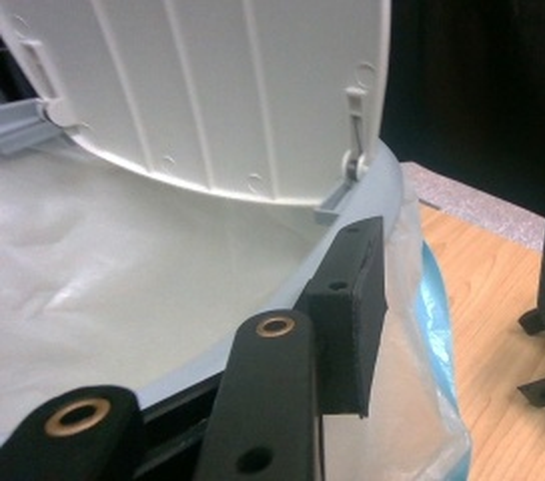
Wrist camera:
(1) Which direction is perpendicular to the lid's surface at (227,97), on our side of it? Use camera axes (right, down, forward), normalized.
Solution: x=-0.54, y=0.56, z=-0.63
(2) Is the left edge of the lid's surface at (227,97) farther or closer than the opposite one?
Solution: Farther.
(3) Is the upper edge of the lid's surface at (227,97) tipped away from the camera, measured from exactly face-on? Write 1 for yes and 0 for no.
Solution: 0
